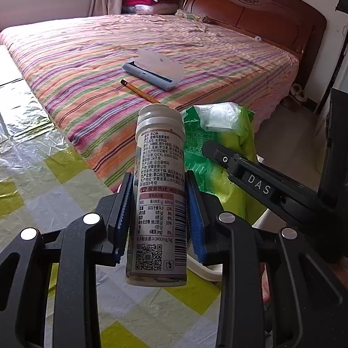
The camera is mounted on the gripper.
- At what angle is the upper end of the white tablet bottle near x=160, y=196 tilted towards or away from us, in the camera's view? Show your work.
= Ends: upper x=163, y=103; lower x=156, y=287
Axis, lower to upper (right, down, forward): (0.01, -0.92, 0.38)
Result: away from us by 20°
